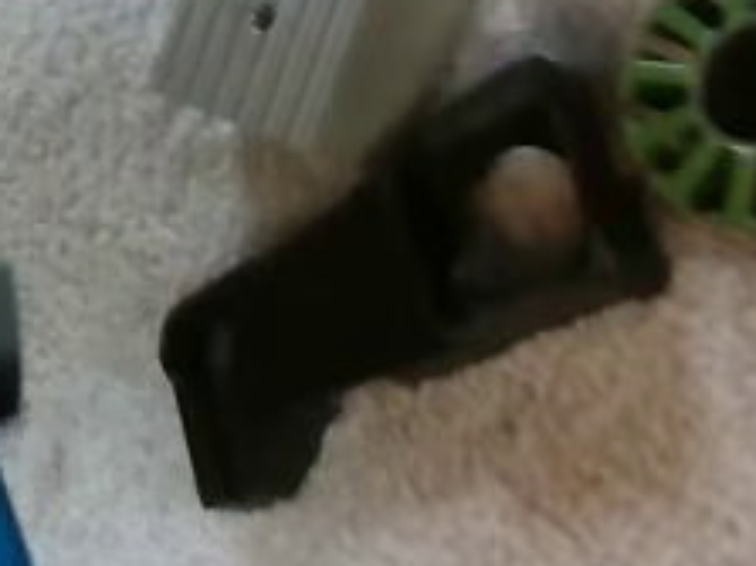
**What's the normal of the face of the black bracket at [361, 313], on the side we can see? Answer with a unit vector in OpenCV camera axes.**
(-0.50, 0.00, -0.87)

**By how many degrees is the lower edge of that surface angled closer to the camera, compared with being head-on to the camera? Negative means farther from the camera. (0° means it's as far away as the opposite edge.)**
0

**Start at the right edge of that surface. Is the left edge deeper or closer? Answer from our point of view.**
deeper

